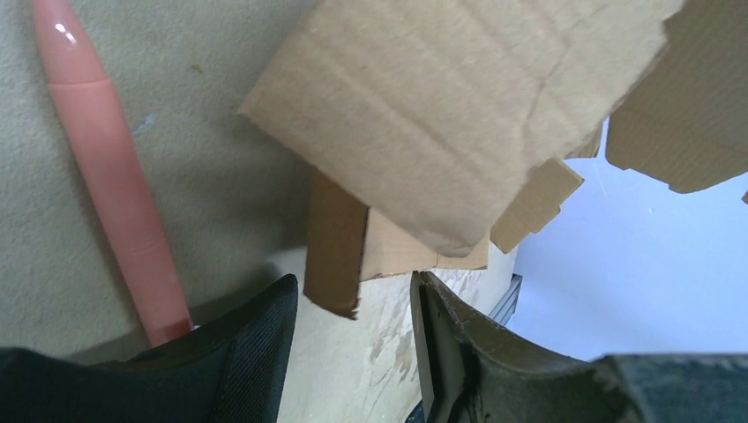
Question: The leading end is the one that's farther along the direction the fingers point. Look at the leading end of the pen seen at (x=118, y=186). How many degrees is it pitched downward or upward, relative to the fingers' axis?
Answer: 71 degrees up

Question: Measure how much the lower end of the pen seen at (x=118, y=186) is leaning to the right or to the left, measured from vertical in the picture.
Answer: 21 degrees right

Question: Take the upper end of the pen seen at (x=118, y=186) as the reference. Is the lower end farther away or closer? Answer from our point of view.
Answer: Farther away

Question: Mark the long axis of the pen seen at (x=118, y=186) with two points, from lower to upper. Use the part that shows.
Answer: (x=175, y=338) and (x=46, y=0)

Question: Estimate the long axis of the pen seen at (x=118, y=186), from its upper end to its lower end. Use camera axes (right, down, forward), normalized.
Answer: x=0.02, y=0.88, z=0.48

